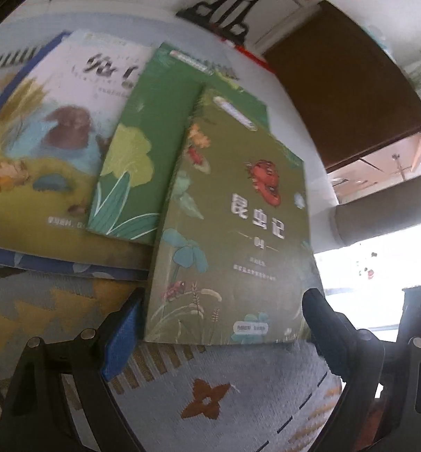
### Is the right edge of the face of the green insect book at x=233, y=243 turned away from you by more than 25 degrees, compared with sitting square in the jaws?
yes

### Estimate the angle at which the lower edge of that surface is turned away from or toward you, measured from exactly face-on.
13 degrees toward me

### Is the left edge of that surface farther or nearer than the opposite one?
nearer

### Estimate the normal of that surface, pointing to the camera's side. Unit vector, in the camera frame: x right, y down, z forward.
x=0.58, y=-0.23, z=-0.78

